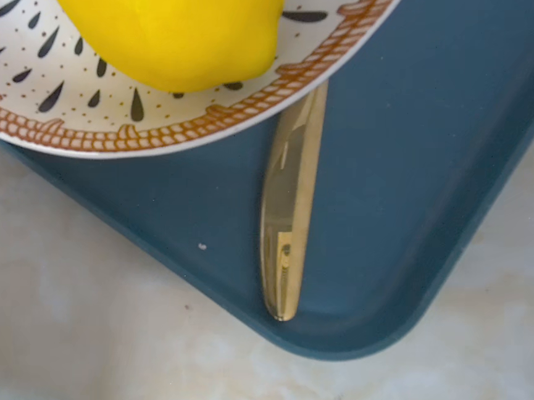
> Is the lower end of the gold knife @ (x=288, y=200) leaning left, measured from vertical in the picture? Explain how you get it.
Ends: lower (x=271, y=319); upper (x=306, y=81)
Result: Yes
